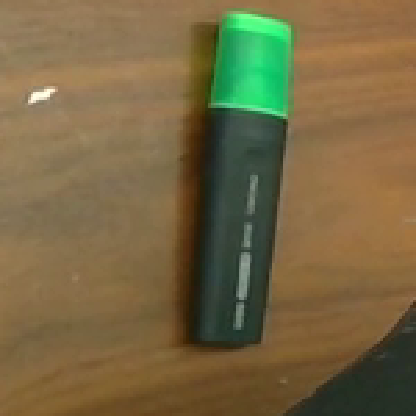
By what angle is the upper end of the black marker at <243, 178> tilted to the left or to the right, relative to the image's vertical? 5° right
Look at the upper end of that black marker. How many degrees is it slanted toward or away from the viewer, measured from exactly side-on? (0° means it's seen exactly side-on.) 7° away
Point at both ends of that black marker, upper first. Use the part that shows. <258, 13> and <228, 348>
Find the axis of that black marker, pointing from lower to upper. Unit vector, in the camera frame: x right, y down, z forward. x=0.08, y=-0.99, z=0.09
